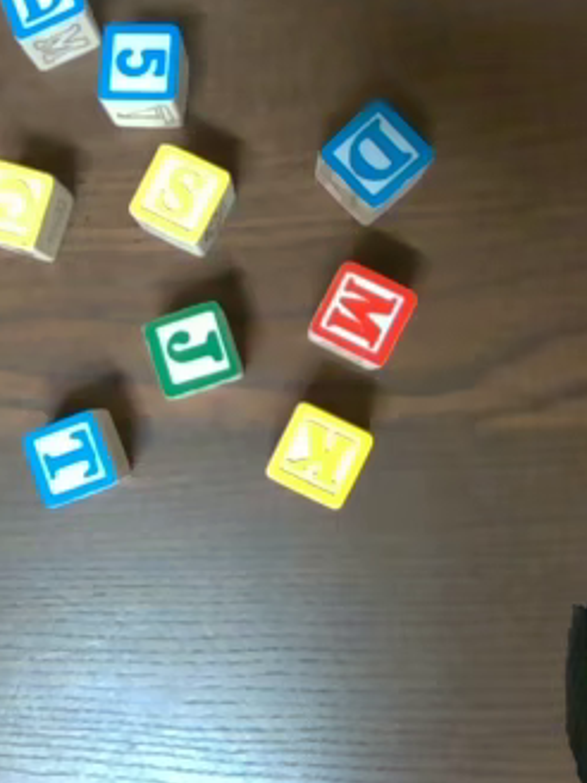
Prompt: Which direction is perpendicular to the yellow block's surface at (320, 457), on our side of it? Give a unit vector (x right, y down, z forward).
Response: [-0.01, 0.01, -1.00]

